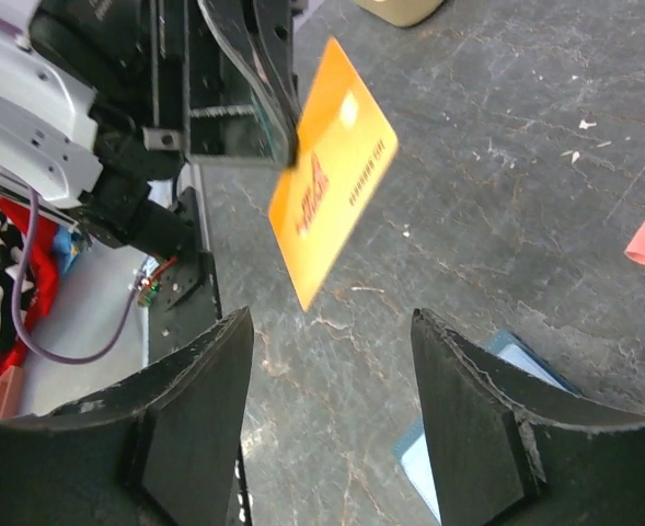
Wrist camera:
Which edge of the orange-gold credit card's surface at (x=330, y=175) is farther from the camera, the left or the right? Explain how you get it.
Normal (right, down, forward): [-0.87, 0.03, -0.49]
Result: The left edge
